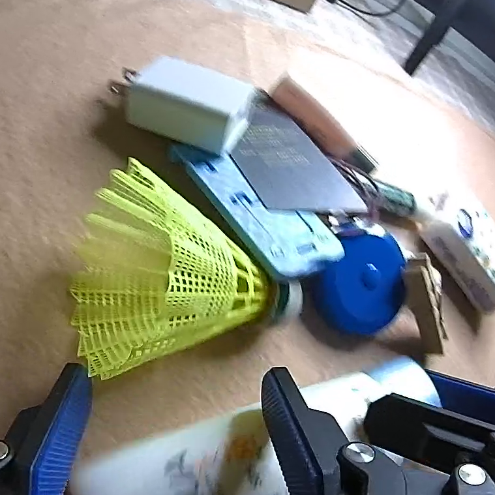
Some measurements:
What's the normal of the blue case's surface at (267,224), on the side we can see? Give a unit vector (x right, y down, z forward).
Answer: x=0.40, y=-0.58, z=-0.71
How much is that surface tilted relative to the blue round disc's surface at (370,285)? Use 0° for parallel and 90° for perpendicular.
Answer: 29 degrees
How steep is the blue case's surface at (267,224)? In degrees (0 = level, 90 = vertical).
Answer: 12 degrees
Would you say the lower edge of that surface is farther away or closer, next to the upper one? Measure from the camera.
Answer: Closer
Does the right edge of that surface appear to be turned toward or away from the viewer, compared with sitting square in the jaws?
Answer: Away
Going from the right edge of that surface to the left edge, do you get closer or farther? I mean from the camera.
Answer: Closer
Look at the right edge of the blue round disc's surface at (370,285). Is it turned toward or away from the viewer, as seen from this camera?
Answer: Away
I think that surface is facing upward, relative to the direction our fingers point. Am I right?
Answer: Yes
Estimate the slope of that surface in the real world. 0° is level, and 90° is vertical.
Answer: 19 degrees
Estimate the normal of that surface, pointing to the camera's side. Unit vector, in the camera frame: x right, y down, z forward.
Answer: x=0.29, y=-0.15, z=-0.94
